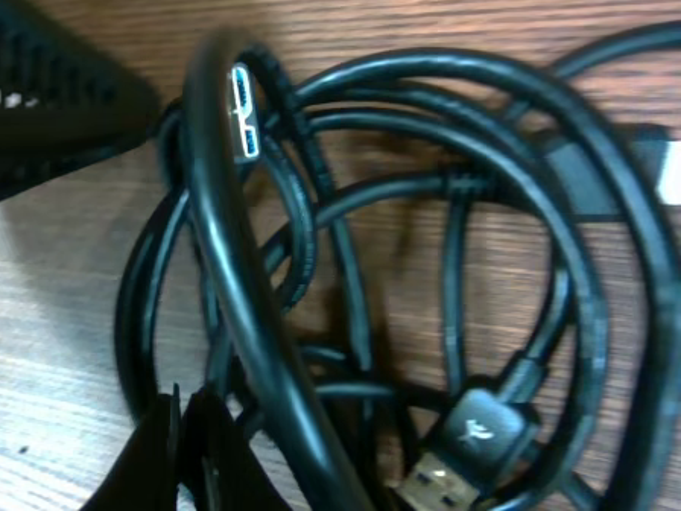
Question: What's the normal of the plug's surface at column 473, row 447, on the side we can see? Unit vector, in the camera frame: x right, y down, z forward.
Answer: (-0.17, -0.09, -0.98)

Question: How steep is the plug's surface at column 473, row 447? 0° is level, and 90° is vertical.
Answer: 11°

